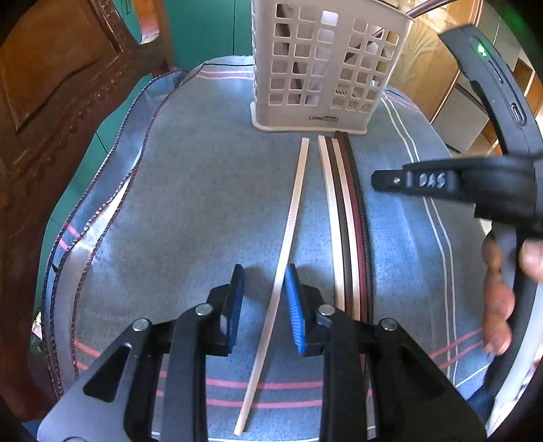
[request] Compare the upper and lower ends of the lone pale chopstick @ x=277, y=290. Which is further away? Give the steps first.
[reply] Ends: lower x=237, y=435; upper x=306, y=137
Axis, upper to lower (right, down, forward): [-0.21, 0.84, -0.49]
Result: upper
